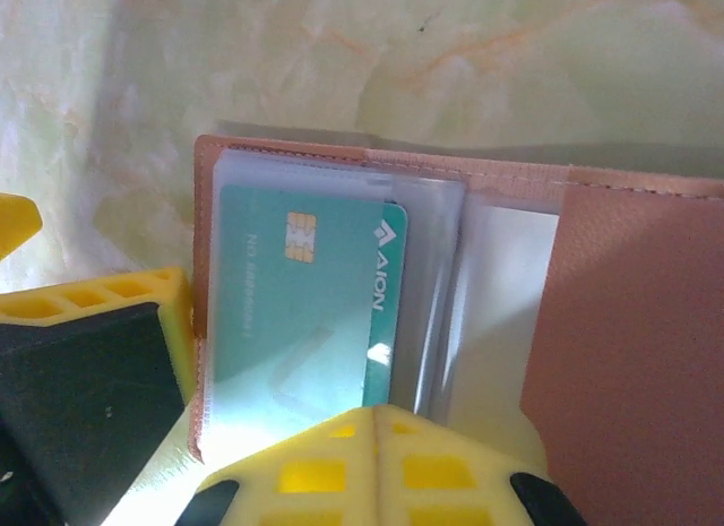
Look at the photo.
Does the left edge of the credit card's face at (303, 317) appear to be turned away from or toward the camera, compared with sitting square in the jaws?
Away.
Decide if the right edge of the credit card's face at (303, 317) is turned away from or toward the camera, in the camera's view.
Toward.
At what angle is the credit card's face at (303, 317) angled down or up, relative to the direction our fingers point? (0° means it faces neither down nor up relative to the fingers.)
19 deg up.
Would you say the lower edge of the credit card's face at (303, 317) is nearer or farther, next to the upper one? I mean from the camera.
Farther.
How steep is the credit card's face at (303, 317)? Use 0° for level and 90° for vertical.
5 deg.
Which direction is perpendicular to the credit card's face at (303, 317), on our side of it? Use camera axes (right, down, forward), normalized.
(-0.51, 0.12, -0.85)
